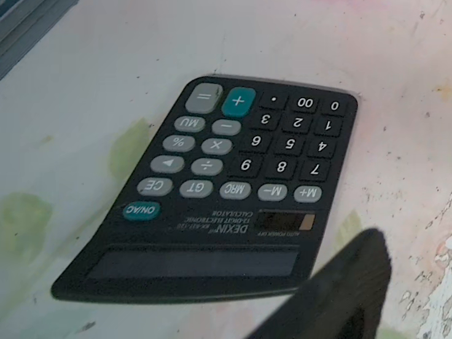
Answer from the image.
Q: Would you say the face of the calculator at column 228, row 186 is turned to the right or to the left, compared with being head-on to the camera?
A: Left.
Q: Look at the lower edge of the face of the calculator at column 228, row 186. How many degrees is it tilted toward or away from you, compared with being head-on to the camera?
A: 25° toward.
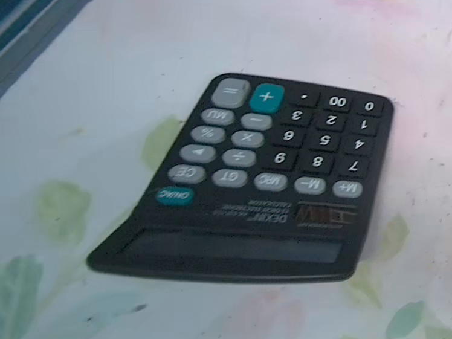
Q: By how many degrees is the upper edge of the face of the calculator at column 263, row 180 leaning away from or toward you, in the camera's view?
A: 34° away.
